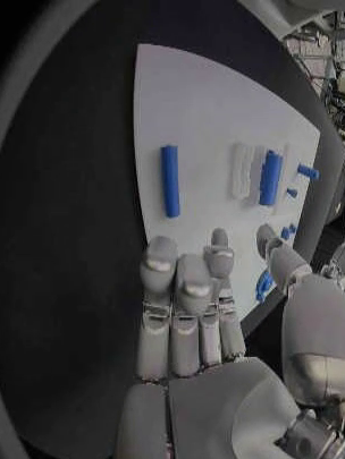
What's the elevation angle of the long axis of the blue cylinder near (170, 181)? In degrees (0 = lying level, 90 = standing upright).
0 degrees.
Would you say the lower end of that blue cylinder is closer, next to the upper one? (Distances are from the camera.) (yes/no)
No.
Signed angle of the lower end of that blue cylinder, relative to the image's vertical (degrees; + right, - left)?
3
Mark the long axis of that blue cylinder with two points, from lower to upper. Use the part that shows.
(173, 217) and (169, 145)
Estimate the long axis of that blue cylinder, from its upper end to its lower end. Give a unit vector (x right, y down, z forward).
(0.14, 0.89, 0.44)
